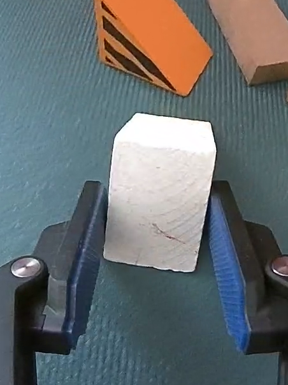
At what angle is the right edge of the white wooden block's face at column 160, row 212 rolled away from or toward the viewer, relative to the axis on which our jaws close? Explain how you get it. Normal (right, down, forward): (-0.12, 0.41, -0.91)
Line between the fingertips: (1.00, 0.01, -0.03)
Result: toward by 6 deg
